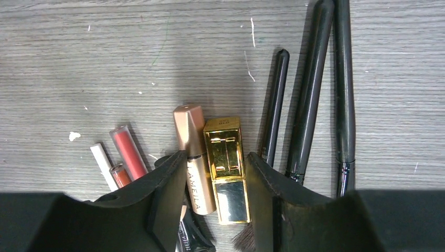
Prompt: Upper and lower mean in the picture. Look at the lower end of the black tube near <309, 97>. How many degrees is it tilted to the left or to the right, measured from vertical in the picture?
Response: To the left by 9°

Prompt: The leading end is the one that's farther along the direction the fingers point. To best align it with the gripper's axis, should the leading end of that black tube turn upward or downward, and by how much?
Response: Turn it downward by 56°

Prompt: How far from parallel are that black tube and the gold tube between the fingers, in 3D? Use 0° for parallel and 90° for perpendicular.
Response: 10°

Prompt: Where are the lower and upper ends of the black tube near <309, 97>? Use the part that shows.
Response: <294, 182> and <324, 0>

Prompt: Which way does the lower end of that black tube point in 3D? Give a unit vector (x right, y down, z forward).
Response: (-0.06, 0.96, 0.27)

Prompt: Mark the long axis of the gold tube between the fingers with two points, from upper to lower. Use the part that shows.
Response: <222, 117> and <234, 224>

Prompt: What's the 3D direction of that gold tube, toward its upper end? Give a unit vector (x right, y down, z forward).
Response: (-0.11, -0.97, -0.23)

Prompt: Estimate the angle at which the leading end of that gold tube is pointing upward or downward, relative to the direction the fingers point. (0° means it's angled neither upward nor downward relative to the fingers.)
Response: Upward by 54°

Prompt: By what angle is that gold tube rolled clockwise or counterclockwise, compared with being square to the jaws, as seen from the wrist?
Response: Counterclockwise by 8°

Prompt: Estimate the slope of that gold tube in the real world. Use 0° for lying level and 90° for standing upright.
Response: 6°

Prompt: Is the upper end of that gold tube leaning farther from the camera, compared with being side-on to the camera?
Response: No

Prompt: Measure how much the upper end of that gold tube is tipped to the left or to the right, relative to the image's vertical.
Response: To the left by 6°

